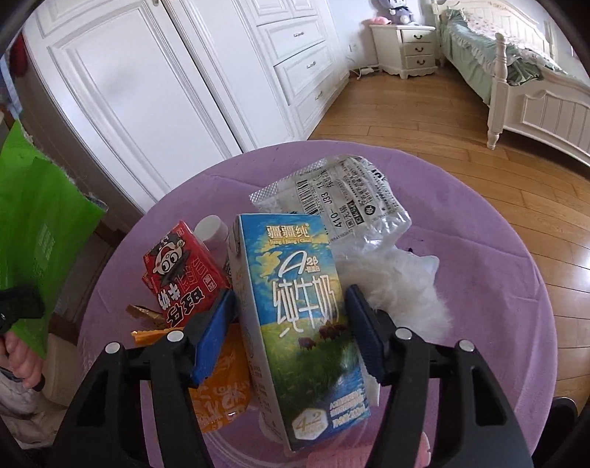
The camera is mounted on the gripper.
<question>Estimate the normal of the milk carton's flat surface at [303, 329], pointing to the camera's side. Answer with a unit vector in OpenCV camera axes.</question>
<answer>x=0.32, y=-0.42, z=-0.85</answer>
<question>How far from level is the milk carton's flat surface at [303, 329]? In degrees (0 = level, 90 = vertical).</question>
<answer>37 degrees</answer>
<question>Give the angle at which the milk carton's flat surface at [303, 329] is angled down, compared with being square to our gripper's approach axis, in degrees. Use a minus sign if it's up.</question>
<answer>-40</answer>
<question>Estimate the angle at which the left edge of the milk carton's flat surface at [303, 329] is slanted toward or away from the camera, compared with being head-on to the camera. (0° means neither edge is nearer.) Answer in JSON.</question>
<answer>{"direction": "toward", "degrees": 21}</answer>
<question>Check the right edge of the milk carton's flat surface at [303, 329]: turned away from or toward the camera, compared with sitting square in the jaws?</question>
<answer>away</answer>
